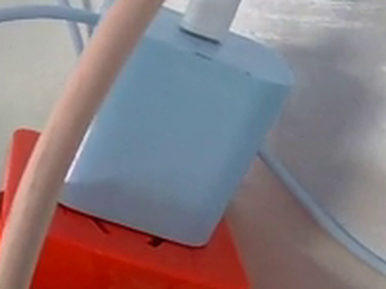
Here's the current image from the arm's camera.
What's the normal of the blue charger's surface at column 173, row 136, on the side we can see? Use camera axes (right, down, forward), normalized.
[0.11, 0.29, -0.95]
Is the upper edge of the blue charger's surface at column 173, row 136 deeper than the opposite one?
no
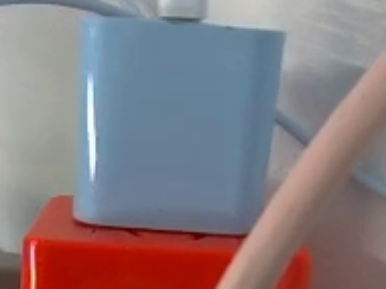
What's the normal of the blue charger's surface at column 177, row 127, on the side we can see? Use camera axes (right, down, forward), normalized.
[-0.01, 0.05, -1.00]
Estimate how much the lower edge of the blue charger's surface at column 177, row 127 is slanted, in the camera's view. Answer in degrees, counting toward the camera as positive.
-2
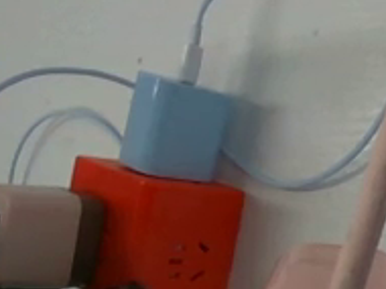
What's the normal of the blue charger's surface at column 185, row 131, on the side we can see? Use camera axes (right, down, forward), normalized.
[0.56, 0.19, -0.81]
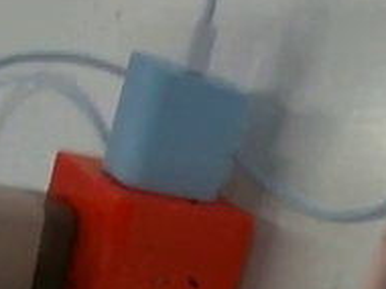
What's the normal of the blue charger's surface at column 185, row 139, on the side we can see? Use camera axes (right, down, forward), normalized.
[0.42, 0.21, -0.88]
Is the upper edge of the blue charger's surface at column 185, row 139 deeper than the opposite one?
no
